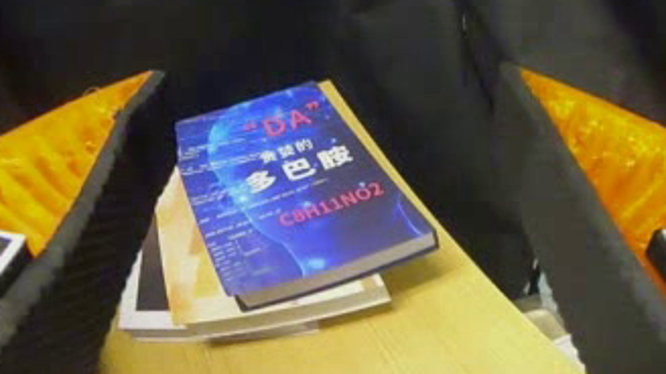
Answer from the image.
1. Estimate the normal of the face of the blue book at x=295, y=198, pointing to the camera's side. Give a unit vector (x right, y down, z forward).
[-0.26, -0.60, -0.76]
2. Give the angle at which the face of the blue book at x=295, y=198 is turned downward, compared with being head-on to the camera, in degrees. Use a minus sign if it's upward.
-38
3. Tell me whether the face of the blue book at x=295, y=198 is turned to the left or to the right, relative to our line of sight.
Left.
